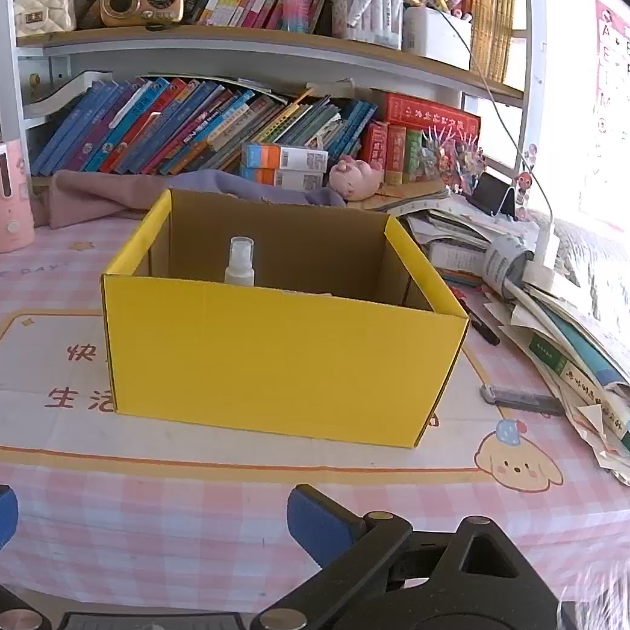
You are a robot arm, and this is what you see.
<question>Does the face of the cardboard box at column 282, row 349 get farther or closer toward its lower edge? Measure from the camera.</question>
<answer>farther</answer>
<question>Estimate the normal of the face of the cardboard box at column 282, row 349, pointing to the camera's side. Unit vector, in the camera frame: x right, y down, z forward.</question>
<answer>(0.09, 0.51, -0.86)</answer>
